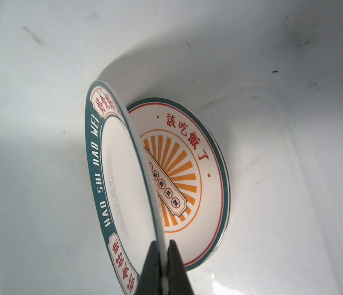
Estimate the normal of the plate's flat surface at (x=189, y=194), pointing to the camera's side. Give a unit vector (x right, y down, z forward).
x=-0.60, y=0.05, z=-0.80

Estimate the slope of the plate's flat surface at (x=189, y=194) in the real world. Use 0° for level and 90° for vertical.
2°

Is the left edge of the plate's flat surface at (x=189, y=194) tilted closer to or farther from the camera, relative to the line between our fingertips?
Farther

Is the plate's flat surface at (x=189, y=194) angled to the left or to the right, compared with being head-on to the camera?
Left

